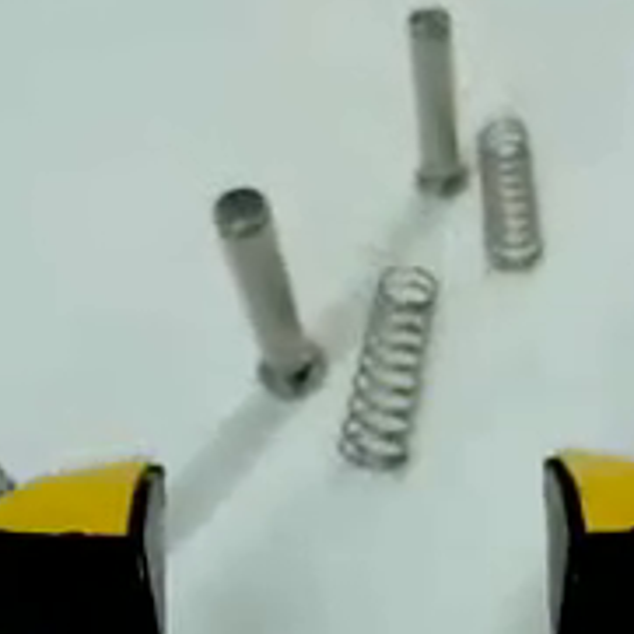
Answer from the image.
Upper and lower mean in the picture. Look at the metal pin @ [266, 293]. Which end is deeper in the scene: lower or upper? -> the lower end
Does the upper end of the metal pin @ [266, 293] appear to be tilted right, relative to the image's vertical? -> no
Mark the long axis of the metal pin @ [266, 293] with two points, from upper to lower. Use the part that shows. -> [233, 189] and [300, 396]
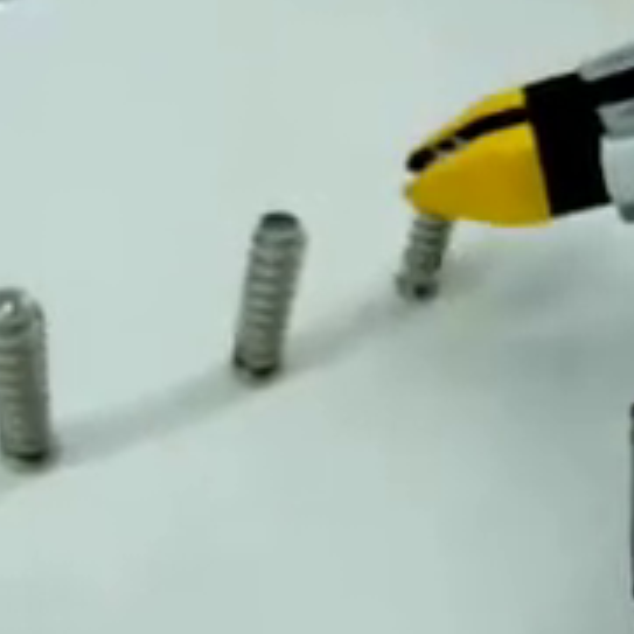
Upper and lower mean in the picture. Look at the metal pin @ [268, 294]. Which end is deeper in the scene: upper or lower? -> the lower end
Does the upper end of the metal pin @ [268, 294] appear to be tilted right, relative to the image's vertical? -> yes
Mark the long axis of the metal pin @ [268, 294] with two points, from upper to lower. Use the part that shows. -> [283, 212] and [251, 376]
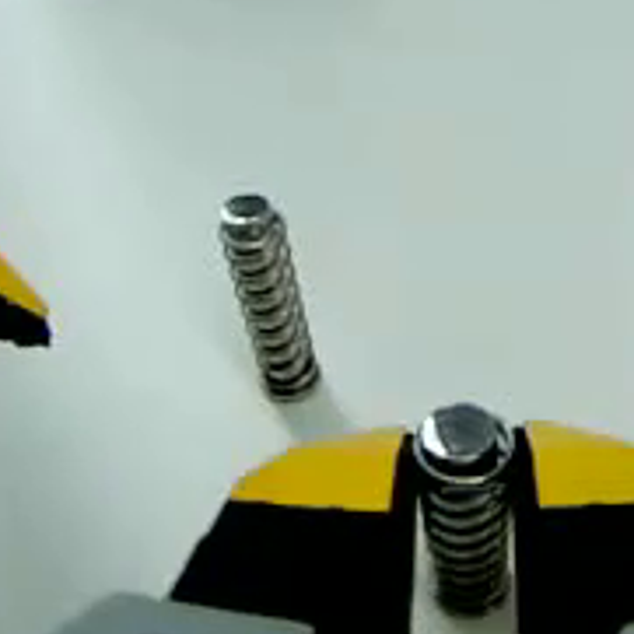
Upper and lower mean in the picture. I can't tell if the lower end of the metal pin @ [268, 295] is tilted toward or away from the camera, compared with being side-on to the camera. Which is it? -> away from the camera
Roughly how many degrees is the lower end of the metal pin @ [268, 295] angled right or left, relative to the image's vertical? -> 15 degrees right
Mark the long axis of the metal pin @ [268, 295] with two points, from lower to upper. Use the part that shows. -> [297, 397] and [243, 193]
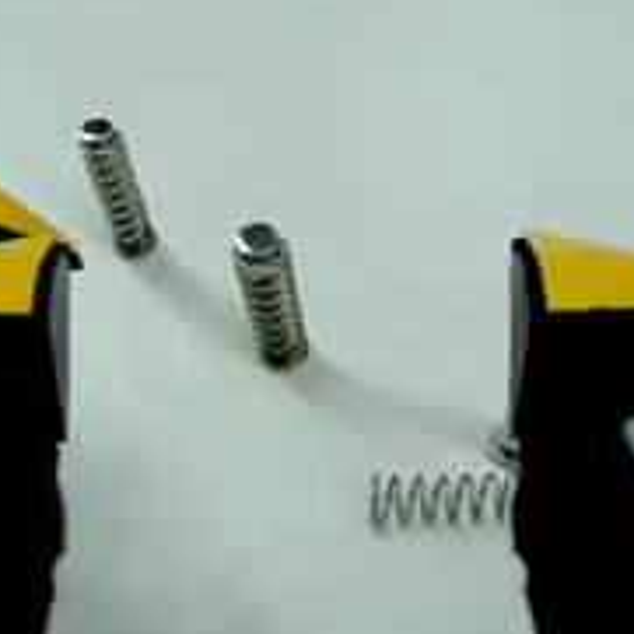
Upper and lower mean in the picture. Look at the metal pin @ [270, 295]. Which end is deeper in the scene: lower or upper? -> the lower end
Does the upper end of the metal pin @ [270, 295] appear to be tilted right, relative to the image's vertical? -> no
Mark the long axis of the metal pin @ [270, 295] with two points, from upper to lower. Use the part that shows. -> [251, 223] and [290, 365]
